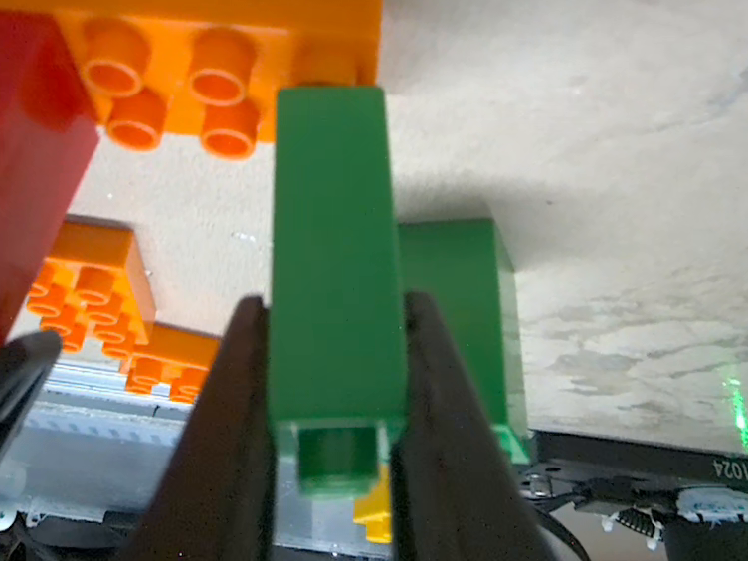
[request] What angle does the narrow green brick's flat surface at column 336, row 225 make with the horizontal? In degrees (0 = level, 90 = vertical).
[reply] 87 deg
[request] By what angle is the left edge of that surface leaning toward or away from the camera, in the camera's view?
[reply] toward by 2 deg
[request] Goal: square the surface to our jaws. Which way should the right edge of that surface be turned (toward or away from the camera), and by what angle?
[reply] turn it toward the camera by 1 deg
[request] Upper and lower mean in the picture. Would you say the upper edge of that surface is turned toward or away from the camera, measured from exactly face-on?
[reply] away
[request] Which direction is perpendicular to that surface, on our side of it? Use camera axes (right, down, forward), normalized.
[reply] x=0.08, y=-0.27, z=-0.96
